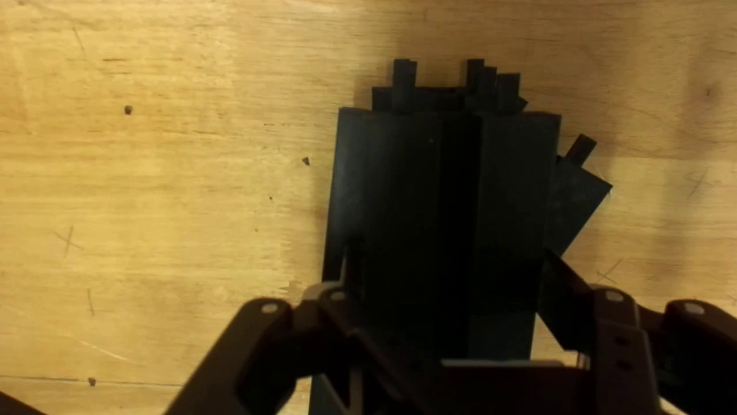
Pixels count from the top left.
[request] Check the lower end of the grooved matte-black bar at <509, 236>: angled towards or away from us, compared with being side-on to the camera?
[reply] Away
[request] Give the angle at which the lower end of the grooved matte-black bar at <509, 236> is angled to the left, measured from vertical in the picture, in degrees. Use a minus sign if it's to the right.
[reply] 6
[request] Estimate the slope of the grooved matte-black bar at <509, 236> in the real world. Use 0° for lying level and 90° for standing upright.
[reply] 0°
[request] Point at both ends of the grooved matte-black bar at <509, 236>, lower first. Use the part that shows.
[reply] <495, 363> and <523, 112>
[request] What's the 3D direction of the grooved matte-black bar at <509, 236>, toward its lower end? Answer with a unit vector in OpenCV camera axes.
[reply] [-0.01, 0.96, 0.28]
